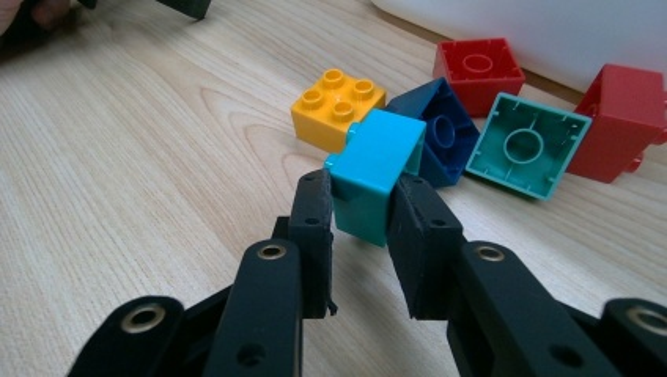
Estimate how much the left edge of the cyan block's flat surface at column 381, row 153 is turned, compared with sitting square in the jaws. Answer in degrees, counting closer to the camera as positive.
-8
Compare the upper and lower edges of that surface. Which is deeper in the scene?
Upper
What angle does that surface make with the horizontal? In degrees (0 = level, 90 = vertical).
2°
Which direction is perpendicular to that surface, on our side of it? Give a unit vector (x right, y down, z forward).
[-0.13, -0.56, -0.82]
